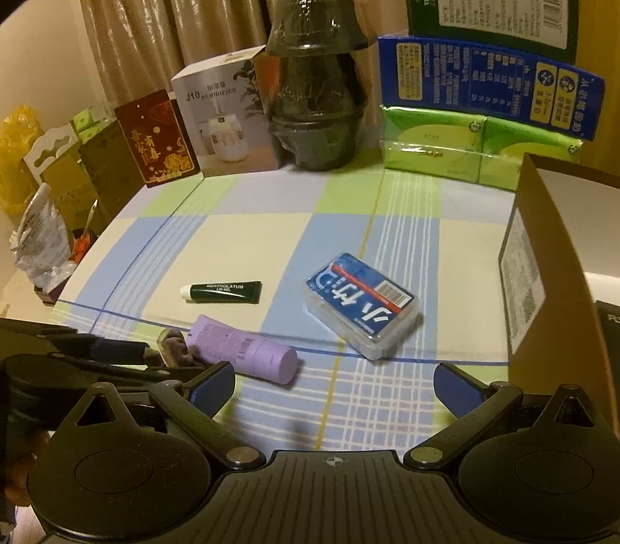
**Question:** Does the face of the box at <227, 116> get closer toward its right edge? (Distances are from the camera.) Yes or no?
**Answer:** yes

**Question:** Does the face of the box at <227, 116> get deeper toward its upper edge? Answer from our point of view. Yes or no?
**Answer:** no

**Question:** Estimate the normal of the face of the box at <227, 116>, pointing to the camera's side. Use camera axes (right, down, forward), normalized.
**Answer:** [-0.17, 0.72, -0.67]

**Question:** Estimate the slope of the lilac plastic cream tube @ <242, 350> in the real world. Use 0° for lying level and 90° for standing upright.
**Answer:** 4 degrees

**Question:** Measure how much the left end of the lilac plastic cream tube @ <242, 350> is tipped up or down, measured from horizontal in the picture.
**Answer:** 21 degrees up

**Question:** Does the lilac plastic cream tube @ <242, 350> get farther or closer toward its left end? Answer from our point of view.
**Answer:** farther

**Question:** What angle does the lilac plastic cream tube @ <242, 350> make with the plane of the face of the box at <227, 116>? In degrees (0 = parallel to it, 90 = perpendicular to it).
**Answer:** 16 degrees

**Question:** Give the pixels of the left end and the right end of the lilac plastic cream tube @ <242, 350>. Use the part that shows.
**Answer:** <188, 329> and <296, 370>

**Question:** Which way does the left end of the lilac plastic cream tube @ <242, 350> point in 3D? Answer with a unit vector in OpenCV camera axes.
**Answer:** [-0.88, -0.17, 0.45]

